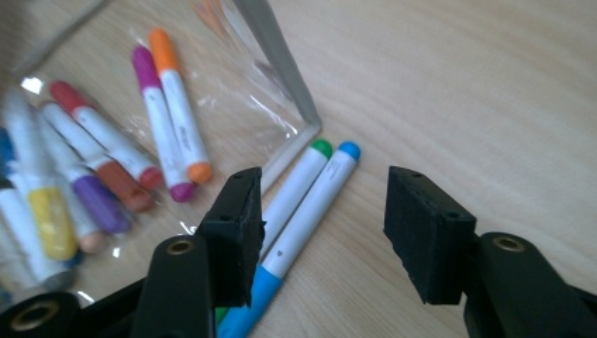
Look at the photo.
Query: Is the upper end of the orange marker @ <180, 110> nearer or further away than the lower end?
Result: Further away.
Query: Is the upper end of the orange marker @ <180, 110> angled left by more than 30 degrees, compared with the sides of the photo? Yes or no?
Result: No.
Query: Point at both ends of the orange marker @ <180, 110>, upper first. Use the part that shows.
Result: <156, 28> and <201, 182>
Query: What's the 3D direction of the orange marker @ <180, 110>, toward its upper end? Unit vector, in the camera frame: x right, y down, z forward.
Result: (-0.37, -0.87, 0.33)
